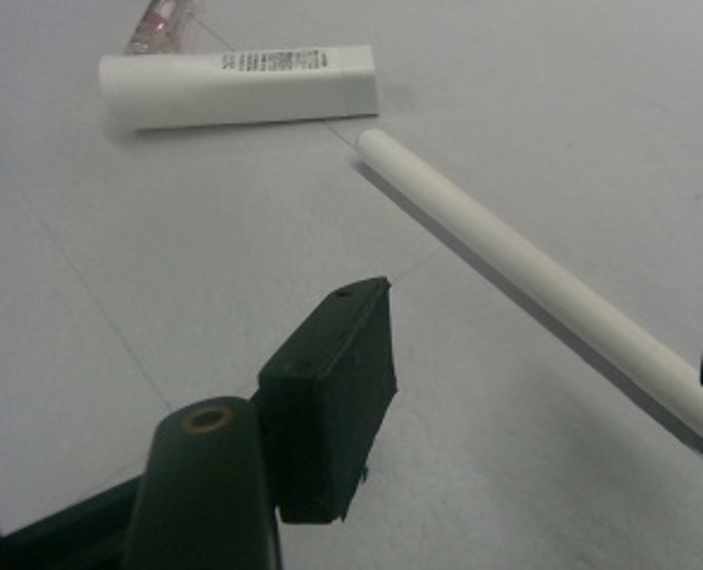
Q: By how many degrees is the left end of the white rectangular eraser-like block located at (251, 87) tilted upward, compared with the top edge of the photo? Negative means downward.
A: -3
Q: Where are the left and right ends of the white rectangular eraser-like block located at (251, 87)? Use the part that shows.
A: (102, 95) and (375, 80)
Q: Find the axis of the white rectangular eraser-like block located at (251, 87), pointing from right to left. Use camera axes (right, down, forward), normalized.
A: x=-0.99, y=0.14, z=0.06
